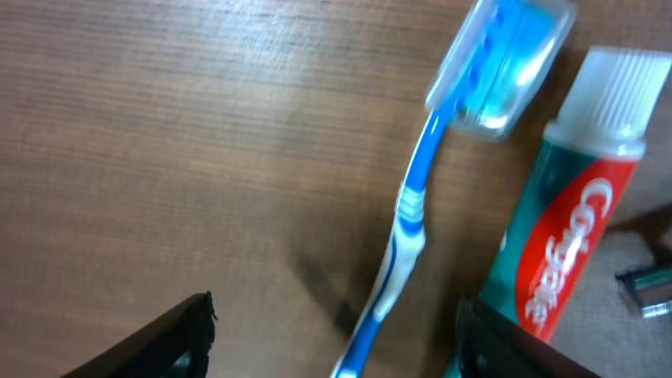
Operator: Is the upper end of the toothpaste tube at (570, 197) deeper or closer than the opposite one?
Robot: Closer.
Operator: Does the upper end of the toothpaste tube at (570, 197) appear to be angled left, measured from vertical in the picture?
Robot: No.
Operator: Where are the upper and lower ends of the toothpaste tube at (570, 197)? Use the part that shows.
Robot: (640, 50) and (511, 322)
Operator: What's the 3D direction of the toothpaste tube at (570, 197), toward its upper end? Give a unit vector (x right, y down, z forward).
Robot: x=0.14, y=-0.90, z=-0.40
